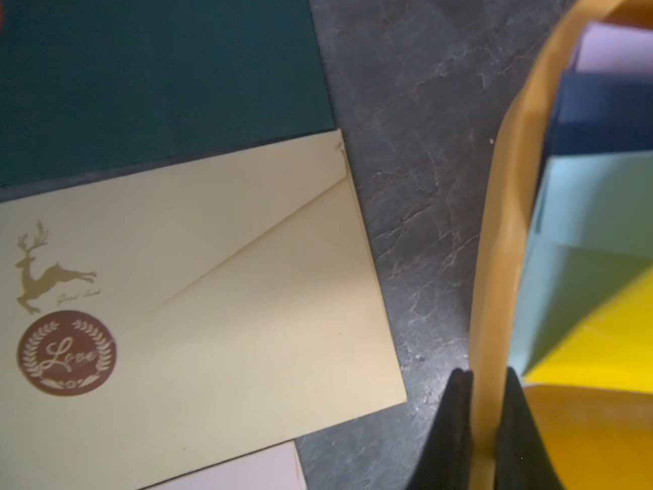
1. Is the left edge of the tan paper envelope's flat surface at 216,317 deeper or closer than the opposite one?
Deeper
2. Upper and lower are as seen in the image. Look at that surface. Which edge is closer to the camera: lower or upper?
The upper edge
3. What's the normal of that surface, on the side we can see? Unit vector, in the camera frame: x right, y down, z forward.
(-0.24, 0.24, -0.94)
